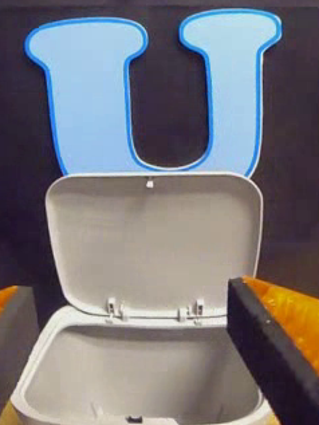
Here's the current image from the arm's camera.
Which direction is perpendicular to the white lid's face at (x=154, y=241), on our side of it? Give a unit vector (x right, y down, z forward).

[-0.02, 0.51, -0.86]

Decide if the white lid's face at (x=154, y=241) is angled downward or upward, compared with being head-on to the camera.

Down.

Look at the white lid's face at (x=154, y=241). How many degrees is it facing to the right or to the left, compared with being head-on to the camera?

Left by 2 deg.

